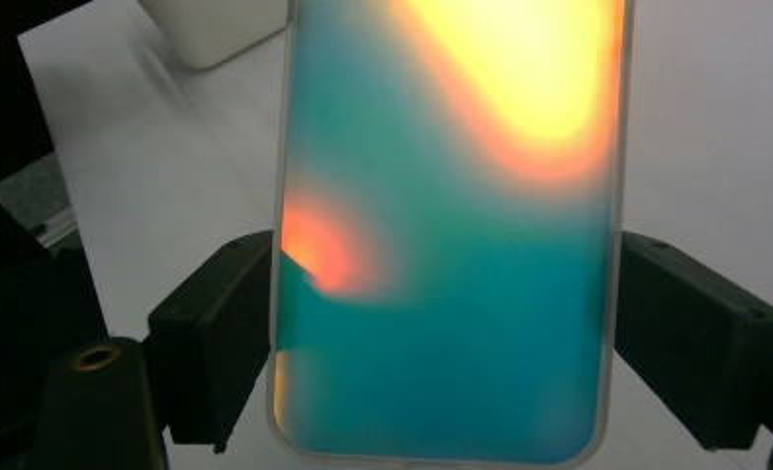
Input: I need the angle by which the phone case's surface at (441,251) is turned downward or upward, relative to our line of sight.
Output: 4° down
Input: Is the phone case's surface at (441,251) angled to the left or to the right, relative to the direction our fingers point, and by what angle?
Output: 3° left
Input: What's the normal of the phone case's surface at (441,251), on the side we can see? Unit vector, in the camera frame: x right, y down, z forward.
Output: (-0.08, 0.03, -1.00)
